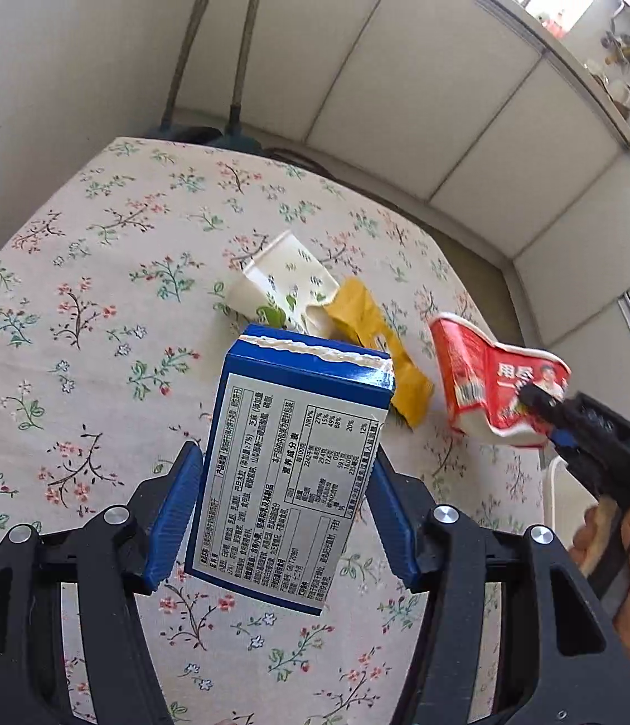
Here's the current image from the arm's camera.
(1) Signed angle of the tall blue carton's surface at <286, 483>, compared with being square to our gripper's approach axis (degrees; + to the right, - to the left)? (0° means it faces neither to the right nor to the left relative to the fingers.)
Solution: -12
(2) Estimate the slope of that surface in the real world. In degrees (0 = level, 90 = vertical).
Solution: 38°
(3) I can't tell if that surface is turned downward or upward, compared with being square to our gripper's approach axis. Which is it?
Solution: Up
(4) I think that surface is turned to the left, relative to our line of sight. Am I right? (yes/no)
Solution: Yes
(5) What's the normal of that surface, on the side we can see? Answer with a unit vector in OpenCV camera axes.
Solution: (-0.10, -0.07, -0.99)
